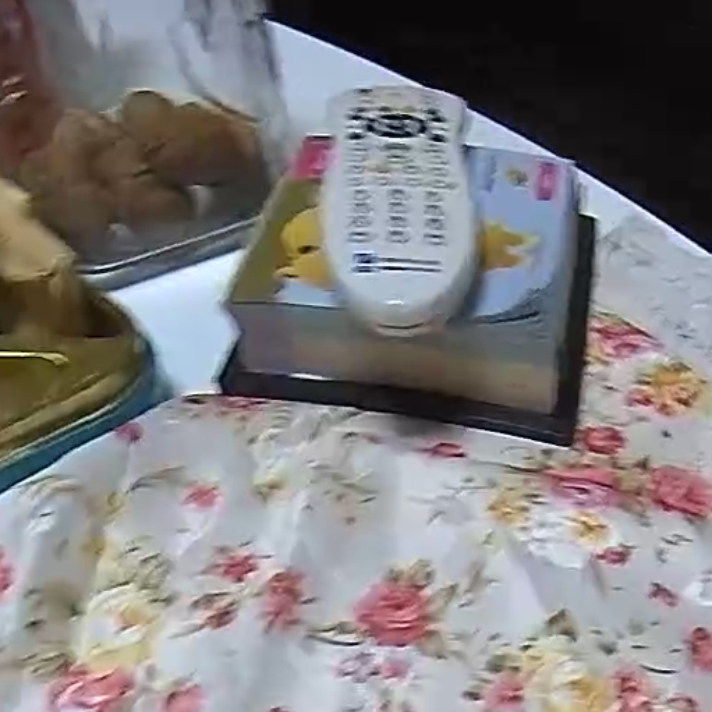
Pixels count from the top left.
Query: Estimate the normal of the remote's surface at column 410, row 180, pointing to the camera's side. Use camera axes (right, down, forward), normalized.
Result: [-0.04, -0.80, -0.60]
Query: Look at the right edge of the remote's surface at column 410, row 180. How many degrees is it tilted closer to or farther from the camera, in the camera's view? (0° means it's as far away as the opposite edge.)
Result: closer by 2 degrees
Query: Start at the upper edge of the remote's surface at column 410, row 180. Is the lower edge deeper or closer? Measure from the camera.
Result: closer
